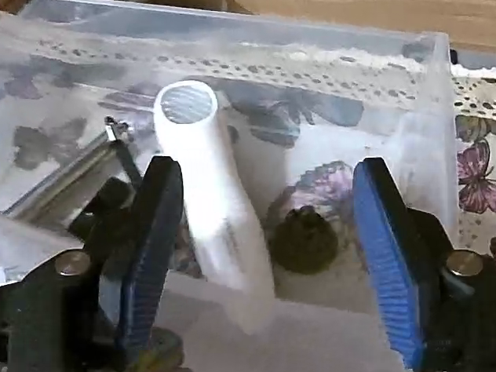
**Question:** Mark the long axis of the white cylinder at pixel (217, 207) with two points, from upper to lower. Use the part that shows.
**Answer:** (175, 82) and (264, 329)

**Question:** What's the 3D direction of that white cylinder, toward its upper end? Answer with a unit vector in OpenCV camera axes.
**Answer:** (-0.33, -0.84, 0.42)

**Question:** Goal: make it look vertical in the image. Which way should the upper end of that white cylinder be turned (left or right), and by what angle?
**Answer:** Turn it right by 20°

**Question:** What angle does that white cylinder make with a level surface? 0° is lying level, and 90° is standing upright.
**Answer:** 10°

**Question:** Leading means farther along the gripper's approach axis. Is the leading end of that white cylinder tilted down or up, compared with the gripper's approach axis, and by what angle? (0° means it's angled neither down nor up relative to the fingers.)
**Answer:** Up by 34°

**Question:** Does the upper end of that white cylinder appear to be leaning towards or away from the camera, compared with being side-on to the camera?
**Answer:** Away from the camera

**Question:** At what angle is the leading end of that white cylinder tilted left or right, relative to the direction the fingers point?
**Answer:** Left by 24°

